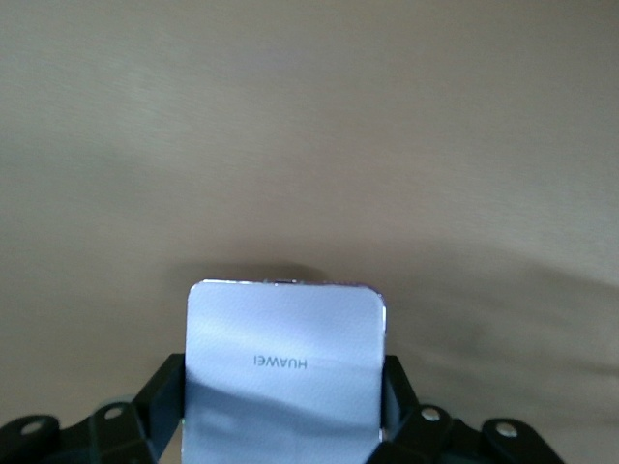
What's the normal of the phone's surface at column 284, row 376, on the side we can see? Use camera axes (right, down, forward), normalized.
[-0.08, -0.10, -0.99]
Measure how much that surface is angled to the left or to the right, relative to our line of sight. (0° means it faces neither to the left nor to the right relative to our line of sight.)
To the left by 8 deg
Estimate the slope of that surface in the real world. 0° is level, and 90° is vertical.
13 deg
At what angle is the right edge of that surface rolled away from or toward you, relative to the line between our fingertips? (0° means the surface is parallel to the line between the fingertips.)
Toward me by 5 deg
